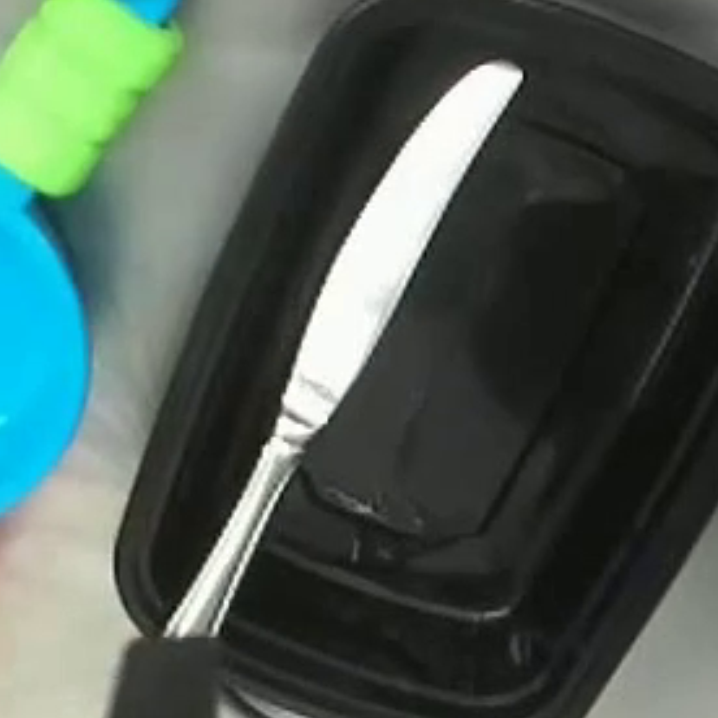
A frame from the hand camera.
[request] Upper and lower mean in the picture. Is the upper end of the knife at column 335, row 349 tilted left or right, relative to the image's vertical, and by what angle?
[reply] right by 27 degrees
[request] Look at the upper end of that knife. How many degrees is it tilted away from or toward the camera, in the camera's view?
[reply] toward by 9 degrees
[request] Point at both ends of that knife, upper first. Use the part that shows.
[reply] column 489, row 51 and column 184, row 642
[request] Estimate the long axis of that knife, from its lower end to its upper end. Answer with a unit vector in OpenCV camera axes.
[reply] [0.46, -0.88, -0.16]
